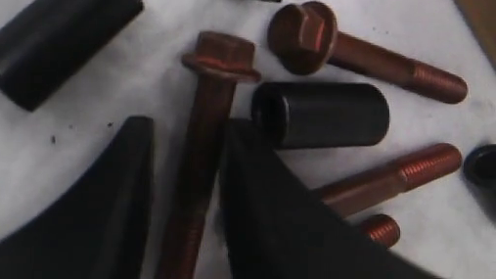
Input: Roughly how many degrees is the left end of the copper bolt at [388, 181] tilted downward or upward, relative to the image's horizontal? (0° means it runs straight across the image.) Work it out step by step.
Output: Ends: left [322, 208]; right [459, 151]
Result: down by 22 degrees
